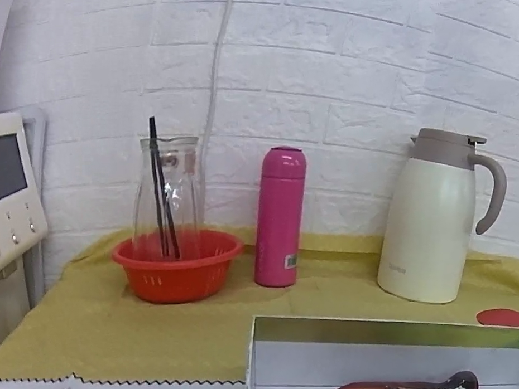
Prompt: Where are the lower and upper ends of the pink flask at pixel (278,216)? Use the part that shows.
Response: (276,287) and (283,146)

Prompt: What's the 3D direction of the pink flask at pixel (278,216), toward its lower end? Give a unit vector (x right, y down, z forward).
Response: (-0.03, 1.00, 0.09)

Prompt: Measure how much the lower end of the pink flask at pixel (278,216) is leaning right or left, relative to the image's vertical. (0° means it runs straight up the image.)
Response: 3 degrees left

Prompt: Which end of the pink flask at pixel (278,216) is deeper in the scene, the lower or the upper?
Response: the lower end

